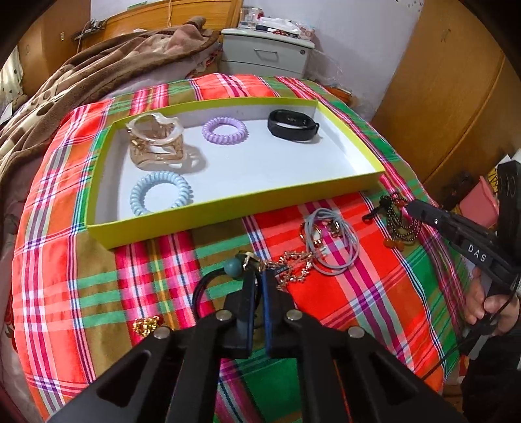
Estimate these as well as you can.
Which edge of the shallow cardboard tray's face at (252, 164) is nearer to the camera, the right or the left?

the left edge

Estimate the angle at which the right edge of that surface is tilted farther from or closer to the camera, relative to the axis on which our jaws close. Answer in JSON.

{"direction": "farther", "degrees": 8}

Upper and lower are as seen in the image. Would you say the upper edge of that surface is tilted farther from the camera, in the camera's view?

yes

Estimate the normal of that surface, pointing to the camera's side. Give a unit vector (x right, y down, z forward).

x=0.17, y=-0.55, z=-0.82

